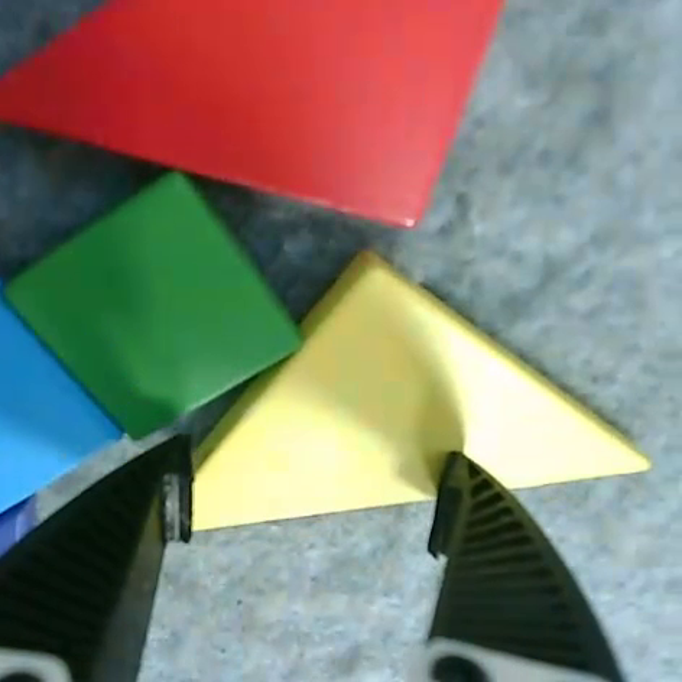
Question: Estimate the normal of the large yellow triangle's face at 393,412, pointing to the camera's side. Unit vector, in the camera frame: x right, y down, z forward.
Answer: (0.15, 0.42, -0.90)

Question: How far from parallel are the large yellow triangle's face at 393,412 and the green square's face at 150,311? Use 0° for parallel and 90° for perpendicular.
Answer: 2°.

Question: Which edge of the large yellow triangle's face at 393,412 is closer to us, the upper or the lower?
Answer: Upper.

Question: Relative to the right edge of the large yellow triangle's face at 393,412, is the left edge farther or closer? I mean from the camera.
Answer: Closer.

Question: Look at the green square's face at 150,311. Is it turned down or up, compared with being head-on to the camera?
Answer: Down.

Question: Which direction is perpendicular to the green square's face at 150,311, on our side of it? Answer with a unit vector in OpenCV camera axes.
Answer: (0.12, 0.41, -0.91)

